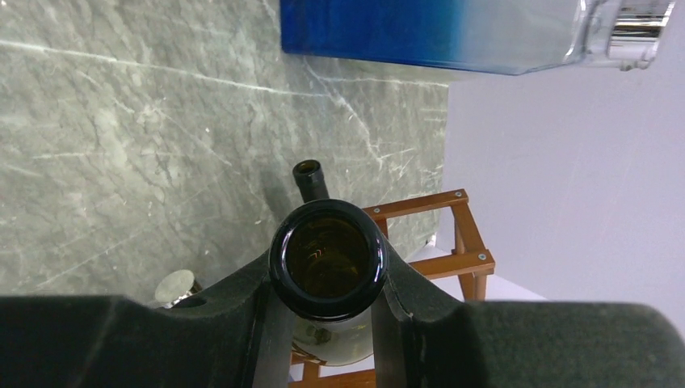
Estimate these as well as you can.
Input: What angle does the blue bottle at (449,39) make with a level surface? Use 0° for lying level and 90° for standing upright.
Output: 89°
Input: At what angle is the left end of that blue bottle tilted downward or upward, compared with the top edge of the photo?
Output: 2° upward
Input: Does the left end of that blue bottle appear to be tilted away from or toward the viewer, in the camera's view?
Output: Away from the viewer
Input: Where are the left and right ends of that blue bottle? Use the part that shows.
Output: (281,32) and (658,47)
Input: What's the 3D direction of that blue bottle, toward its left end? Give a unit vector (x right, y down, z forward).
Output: (-0.71, -0.31, 0.63)
